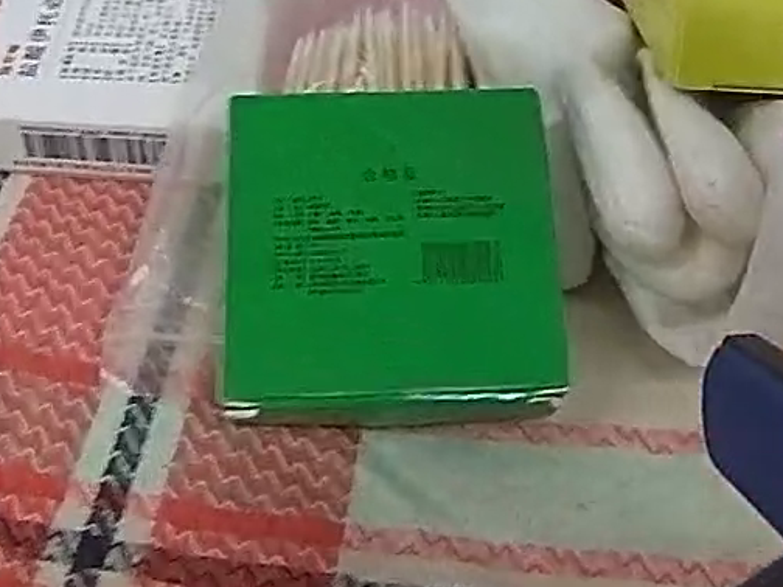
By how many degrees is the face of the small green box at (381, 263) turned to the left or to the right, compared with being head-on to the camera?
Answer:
0°.
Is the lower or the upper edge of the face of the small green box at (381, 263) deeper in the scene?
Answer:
Upper.
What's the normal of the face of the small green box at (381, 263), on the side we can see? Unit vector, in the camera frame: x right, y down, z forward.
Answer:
[0.00, -0.35, -0.94]
